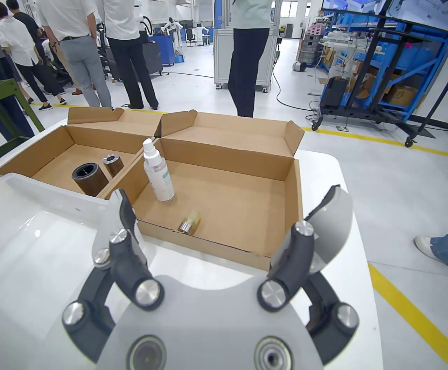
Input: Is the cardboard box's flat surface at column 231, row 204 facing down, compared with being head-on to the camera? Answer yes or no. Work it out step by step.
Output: Normal (right, down, forward): (0.01, -0.67, -0.75)
Result: No.
